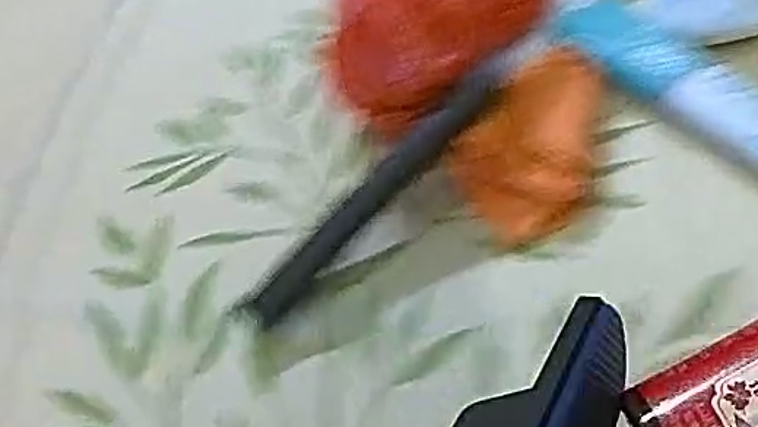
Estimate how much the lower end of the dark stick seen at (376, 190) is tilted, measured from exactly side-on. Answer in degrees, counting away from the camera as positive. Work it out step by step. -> Ends: lower (251, 321); upper (507, 64)
Axis, upper to lower (right, down, forward): (-0.72, 0.70, 0.03)
Result: 1
